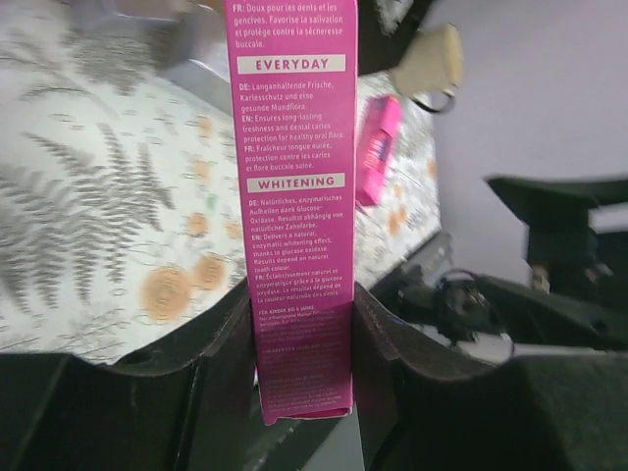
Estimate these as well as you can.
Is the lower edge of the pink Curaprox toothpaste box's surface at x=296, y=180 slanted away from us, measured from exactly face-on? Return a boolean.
True

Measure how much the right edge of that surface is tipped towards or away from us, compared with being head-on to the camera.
5° away

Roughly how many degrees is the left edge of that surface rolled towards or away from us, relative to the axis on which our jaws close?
7° towards

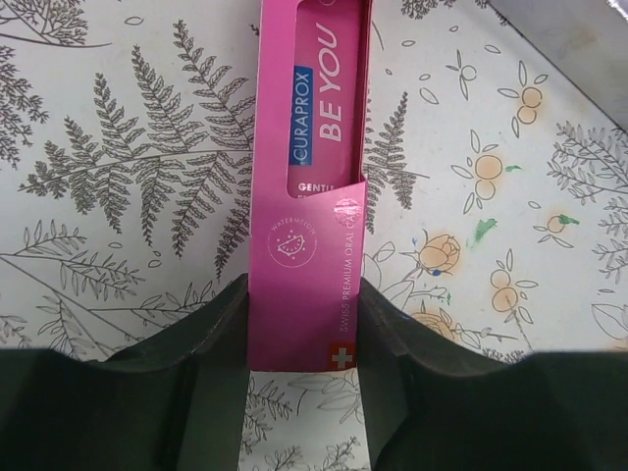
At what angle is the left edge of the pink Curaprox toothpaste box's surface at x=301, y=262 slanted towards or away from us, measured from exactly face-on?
4° towards

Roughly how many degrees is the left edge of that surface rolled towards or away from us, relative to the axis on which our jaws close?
5° towards

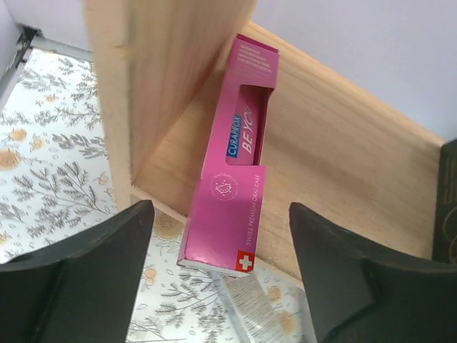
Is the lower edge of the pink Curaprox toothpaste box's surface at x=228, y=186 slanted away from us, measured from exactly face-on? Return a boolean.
False

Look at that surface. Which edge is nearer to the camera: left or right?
Left

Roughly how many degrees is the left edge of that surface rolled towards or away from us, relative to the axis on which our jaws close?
15° towards

